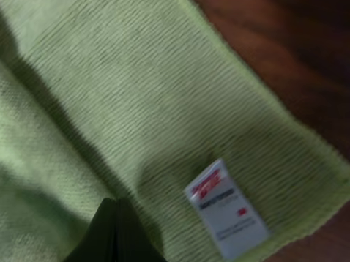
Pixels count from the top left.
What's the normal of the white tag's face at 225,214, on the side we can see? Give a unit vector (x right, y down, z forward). x=0.03, y=0.03, z=-1.00
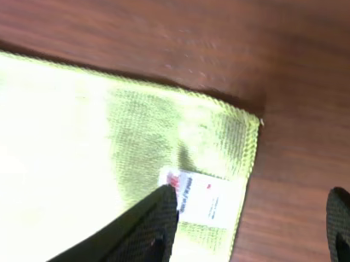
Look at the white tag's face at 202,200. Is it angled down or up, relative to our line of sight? Down
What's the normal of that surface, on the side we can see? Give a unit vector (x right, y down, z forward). x=-0.22, y=0.20, z=-0.95
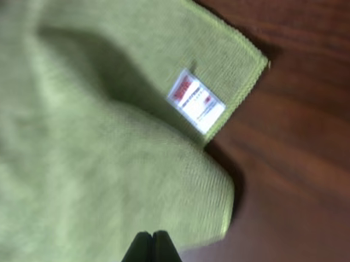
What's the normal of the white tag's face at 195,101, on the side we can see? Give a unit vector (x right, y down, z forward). x=-0.26, y=0.09, z=-0.96
